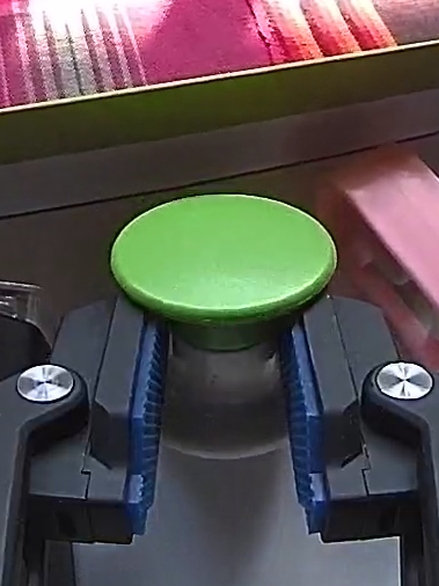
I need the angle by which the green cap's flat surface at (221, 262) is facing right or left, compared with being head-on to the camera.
right by 1°
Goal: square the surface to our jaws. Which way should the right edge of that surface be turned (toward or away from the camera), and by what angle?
0°
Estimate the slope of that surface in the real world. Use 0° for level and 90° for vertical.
24°
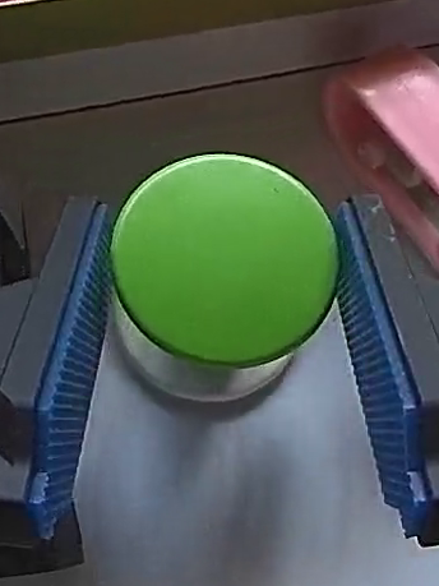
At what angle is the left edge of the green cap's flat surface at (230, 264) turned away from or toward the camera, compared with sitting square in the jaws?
toward the camera by 1°
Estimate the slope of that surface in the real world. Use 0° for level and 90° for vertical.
7°
